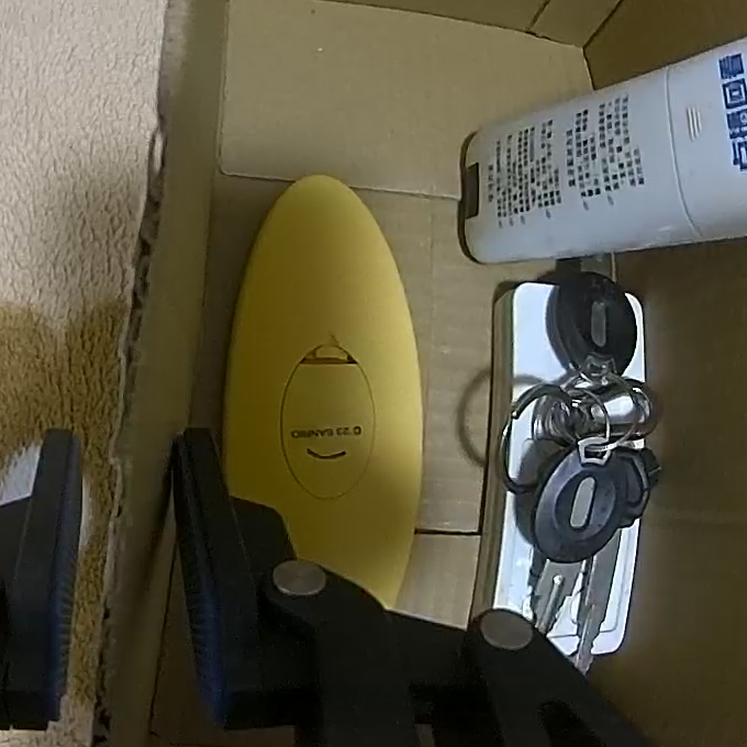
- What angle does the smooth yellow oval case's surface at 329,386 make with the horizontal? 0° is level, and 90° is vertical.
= 4°
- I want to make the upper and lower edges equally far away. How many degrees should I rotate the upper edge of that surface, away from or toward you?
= turn it 6° toward me
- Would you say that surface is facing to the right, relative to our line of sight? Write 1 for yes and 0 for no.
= 1
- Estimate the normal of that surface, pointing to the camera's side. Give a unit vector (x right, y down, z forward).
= [0.21, -0.13, -0.97]
